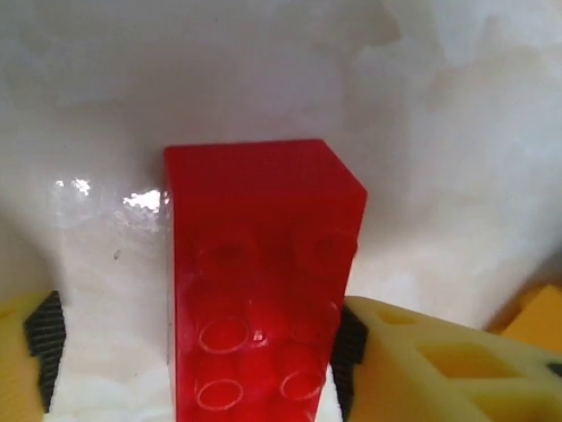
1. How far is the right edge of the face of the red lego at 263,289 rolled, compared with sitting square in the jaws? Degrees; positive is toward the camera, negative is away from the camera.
-8
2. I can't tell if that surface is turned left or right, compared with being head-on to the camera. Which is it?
right
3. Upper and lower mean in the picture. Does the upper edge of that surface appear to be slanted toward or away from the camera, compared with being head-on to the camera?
toward
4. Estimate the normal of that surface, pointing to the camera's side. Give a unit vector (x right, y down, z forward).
(0.29, 0.52, -0.80)
